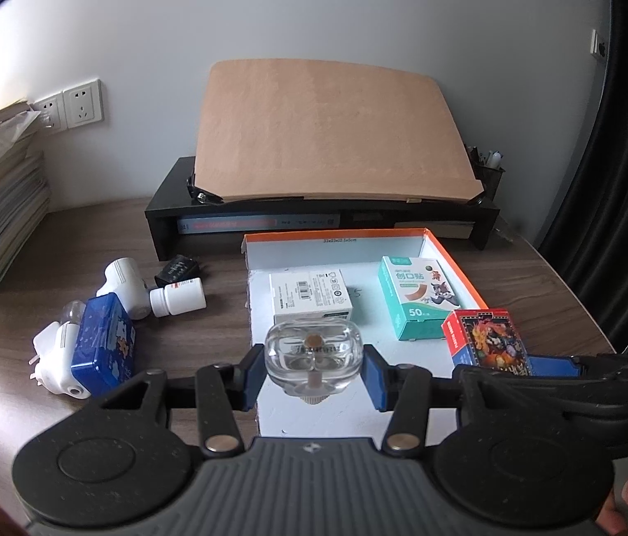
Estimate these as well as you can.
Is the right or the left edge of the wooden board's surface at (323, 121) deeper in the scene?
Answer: right
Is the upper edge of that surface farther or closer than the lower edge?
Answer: farther
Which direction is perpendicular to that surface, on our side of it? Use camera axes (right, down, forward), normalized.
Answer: x=0.14, y=-0.27, z=-0.95
